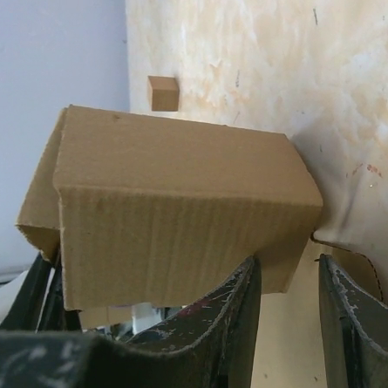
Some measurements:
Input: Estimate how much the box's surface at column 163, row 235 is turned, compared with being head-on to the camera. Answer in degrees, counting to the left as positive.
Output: -8
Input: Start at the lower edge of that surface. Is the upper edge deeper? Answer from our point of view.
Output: no
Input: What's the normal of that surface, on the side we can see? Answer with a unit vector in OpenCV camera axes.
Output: [0.16, 0.57, -0.81]
